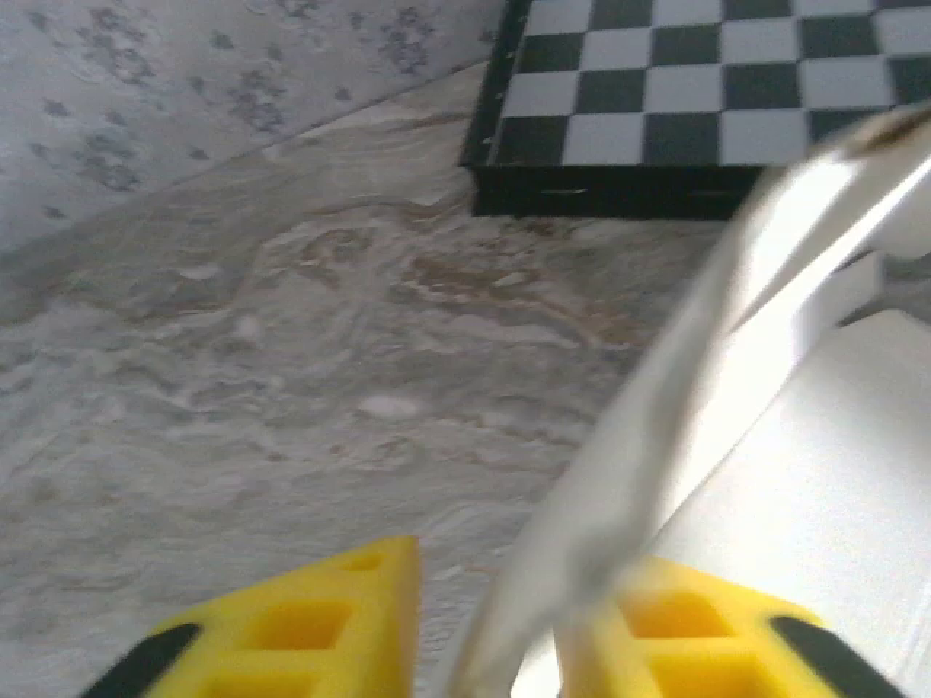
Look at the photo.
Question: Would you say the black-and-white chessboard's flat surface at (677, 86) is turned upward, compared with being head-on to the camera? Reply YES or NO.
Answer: YES

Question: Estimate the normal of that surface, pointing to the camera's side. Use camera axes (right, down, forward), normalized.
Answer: (-0.21, -0.50, -0.84)

